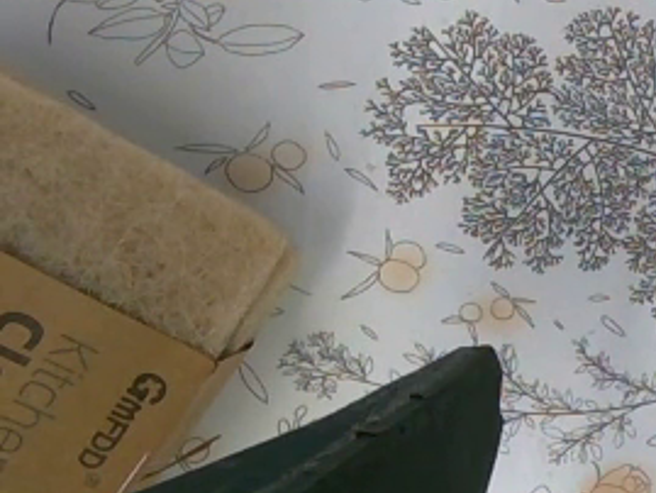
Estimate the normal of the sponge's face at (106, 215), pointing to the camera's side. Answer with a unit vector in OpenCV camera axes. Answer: (-0.11, 0.03, -0.99)
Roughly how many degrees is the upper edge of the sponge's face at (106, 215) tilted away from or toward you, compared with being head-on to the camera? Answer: 0°
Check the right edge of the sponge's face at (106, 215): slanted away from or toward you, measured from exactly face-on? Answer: Toward
